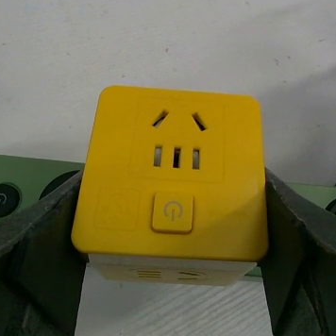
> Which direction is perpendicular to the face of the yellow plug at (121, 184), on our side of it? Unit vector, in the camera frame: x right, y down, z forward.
x=0.07, y=-0.31, z=-0.95
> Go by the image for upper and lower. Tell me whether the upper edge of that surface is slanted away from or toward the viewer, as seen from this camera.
away
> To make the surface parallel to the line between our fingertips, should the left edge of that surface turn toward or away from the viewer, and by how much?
turn it away from the viewer by 7 degrees
